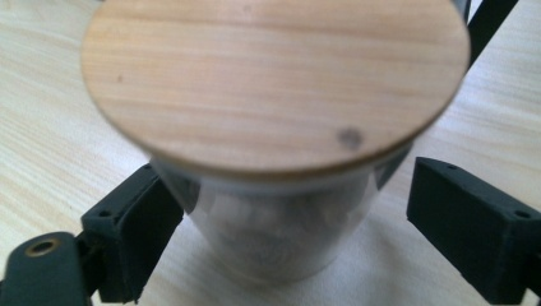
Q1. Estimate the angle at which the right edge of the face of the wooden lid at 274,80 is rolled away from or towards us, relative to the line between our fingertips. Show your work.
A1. Normal (right, down, forward): x=-0.03, y=-0.49, z=-0.87
Line between the fingertips: x=1.00, y=0.01, z=0.01
Result: 2 deg towards us

